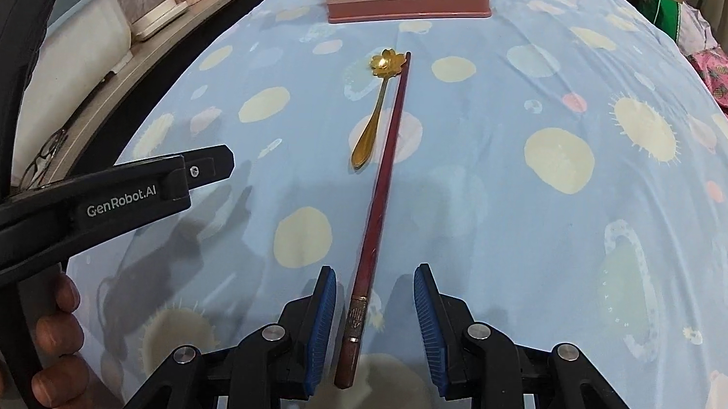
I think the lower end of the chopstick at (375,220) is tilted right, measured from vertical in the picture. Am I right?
no
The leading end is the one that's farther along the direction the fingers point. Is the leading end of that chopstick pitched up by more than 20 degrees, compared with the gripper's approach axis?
yes
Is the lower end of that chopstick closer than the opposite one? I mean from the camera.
yes
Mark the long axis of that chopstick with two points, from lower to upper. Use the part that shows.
(341,388) and (408,52)
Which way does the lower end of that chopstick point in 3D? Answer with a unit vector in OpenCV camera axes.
x=-0.19, y=0.83, z=-0.52
